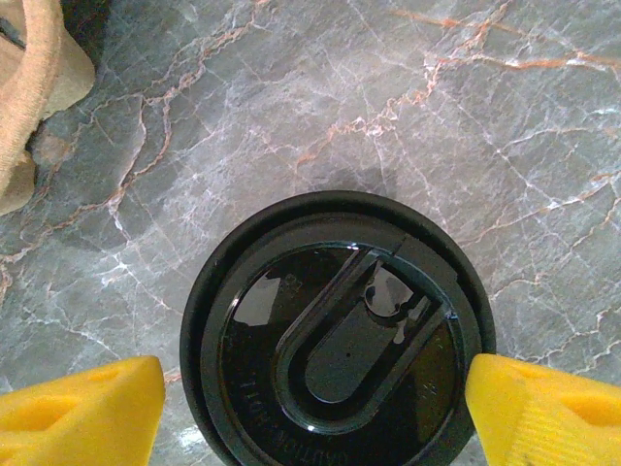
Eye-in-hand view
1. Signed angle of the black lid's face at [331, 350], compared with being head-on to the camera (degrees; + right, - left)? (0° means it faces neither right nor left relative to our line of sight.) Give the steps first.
Normal (right, down, forward): (-0.01, 0.02, -1.00)
Result: 3
